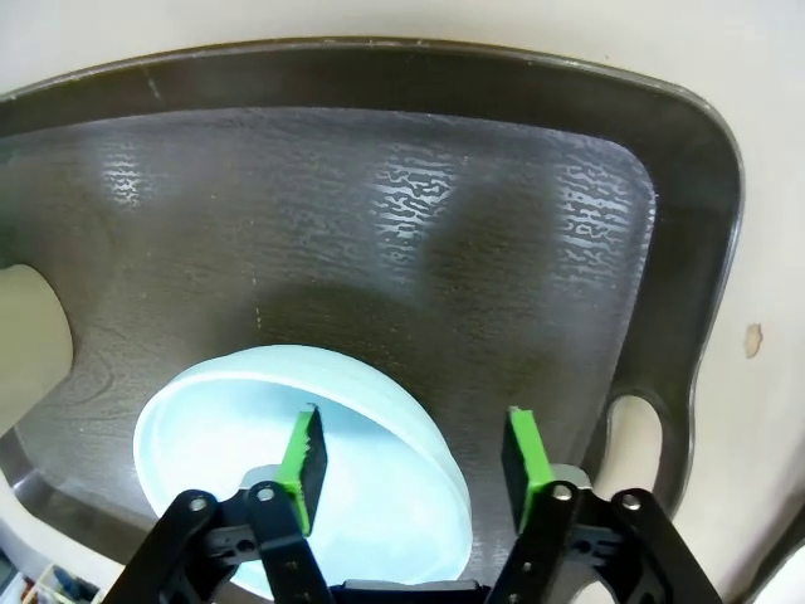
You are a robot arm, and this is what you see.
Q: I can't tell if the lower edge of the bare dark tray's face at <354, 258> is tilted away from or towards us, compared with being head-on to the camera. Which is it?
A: away
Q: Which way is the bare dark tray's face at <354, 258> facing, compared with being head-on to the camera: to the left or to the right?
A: left
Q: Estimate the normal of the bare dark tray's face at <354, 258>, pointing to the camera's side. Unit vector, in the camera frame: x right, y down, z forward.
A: [-0.14, 0.39, -0.91]
